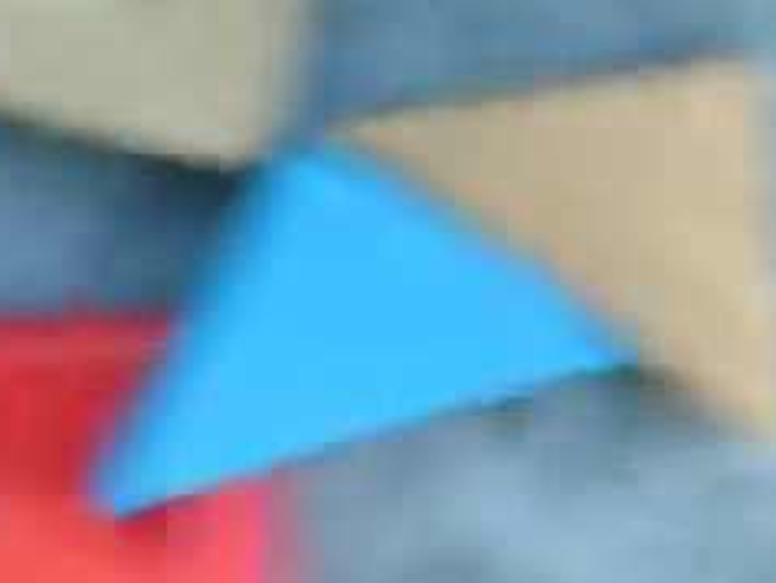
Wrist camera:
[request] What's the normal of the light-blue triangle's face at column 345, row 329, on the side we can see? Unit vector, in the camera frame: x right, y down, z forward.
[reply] (0.21, 0.22, -0.95)
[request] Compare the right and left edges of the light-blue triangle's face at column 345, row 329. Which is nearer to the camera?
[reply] Left
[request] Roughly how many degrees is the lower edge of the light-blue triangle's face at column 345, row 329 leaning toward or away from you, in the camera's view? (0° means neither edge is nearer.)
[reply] Away by 14°
